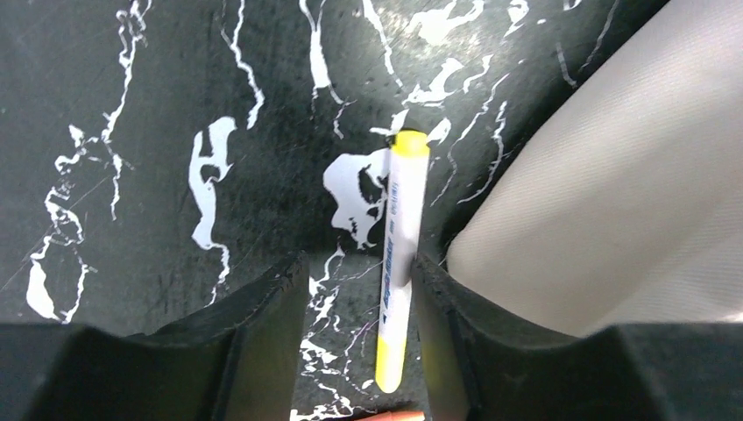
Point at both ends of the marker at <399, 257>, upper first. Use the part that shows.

<411, 130> and <385, 392>

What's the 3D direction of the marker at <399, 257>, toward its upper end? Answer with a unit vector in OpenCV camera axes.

[0.05, -0.88, -0.47]

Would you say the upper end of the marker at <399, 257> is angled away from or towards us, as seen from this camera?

Towards

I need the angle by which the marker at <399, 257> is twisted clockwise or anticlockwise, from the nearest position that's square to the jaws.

2 degrees clockwise

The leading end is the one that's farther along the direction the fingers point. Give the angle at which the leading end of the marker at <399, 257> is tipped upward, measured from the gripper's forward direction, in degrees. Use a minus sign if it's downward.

68

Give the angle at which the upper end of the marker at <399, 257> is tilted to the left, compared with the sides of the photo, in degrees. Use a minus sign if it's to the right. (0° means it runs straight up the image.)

-6

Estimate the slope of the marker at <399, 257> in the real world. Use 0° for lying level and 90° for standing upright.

2 degrees

